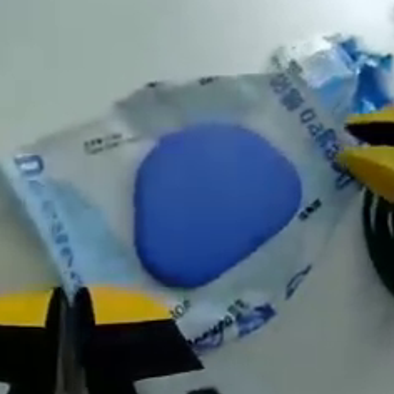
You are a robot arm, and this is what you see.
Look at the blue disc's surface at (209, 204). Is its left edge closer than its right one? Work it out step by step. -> Normal (right, down, forward): [0.48, -0.29, -0.82]
Result: Yes
